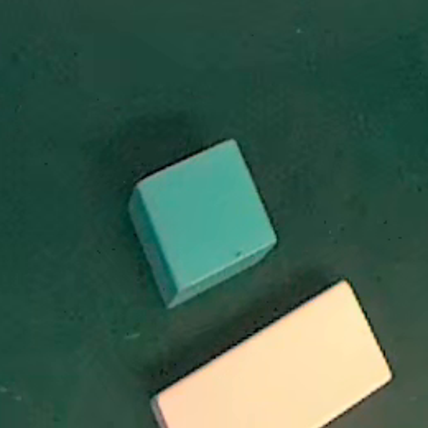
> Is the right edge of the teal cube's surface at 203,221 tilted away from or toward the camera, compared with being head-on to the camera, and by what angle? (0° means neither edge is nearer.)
Away by 7°.
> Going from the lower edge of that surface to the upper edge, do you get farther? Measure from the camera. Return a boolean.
True
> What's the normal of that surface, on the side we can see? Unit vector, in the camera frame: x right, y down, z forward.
(0.12, -0.18, -0.98)
